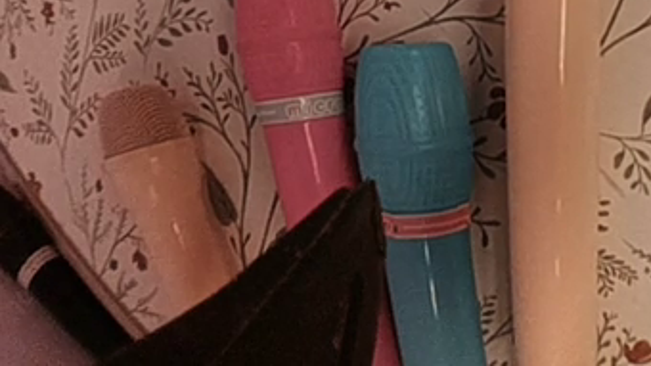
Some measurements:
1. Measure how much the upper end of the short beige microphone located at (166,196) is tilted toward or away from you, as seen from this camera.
7 degrees toward.
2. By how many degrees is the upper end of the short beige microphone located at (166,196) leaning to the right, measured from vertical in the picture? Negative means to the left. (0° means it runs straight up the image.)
-23
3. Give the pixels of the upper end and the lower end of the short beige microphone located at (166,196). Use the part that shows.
(126,88) and (215,301)
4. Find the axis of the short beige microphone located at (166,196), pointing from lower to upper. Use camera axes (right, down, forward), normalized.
(-0.37, -0.91, -0.18)
